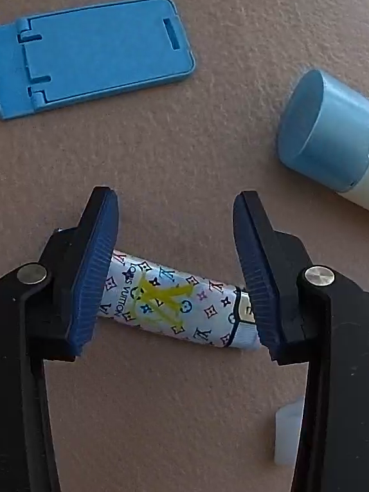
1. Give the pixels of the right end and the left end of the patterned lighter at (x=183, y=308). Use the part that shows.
(x=266, y=330) and (x=102, y=279)
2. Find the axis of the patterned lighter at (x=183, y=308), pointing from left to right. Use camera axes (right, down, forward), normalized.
x=0.89, y=0.35, z=0.31
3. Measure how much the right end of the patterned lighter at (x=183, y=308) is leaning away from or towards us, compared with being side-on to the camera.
Away by 22 deg.
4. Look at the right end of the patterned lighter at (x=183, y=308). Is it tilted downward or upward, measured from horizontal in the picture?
Down.
